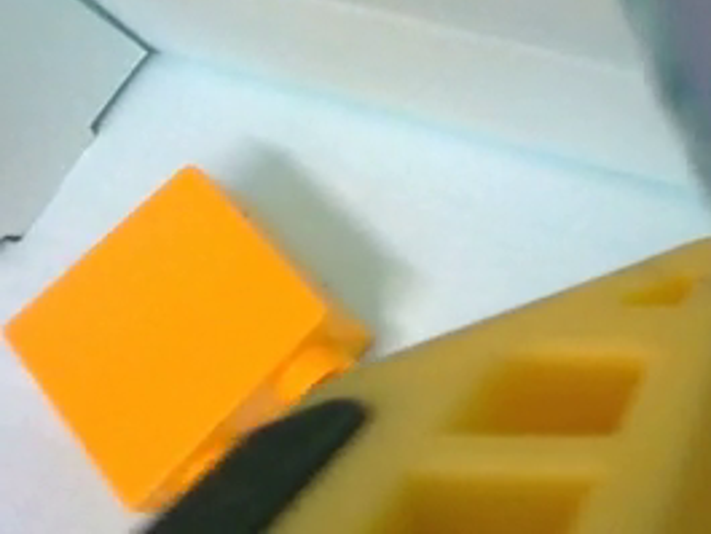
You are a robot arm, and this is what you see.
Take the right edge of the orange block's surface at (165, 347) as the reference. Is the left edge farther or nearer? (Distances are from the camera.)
farther
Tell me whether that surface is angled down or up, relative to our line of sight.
up
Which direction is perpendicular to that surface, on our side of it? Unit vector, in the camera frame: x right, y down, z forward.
[-0.35, -0.28, -0.89]
